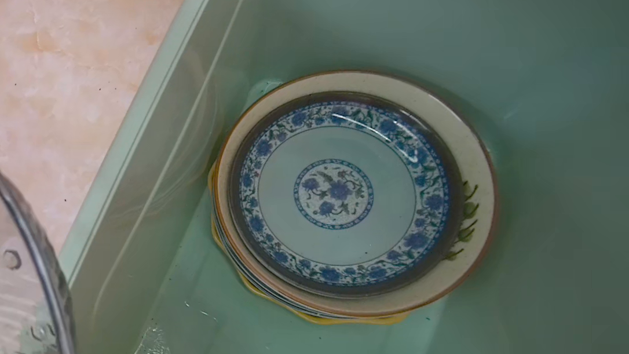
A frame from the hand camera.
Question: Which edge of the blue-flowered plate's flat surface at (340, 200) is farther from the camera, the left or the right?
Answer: Right

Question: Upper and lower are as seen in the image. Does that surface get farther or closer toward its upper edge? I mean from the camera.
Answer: Farther

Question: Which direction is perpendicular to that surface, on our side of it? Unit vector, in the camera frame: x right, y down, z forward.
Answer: x=0.26, y=-0.39, z=-0.88

